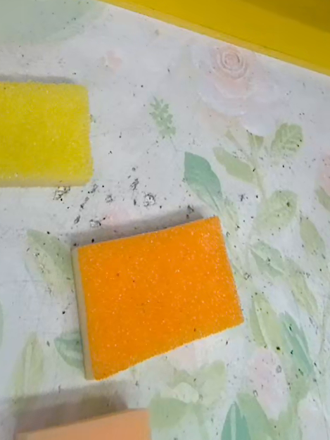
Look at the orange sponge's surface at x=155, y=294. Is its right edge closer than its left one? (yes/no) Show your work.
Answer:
Normal (right, down, forward): x=0.45, y=-0.23, z=-0.87
Result: no
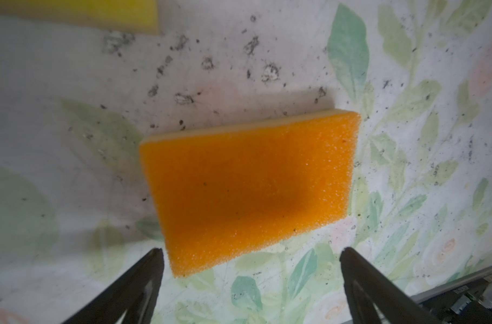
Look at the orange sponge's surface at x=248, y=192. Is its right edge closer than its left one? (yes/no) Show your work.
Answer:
Normal (right, down, forward): x=0.29, y=0.33, z=-0.90
Result: no
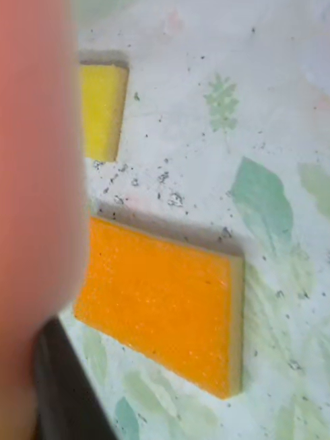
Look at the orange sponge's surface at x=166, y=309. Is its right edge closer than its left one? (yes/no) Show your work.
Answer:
Normal (right, down, forward): x=-0.56, y=0.04, z=-0.83
Result: yes
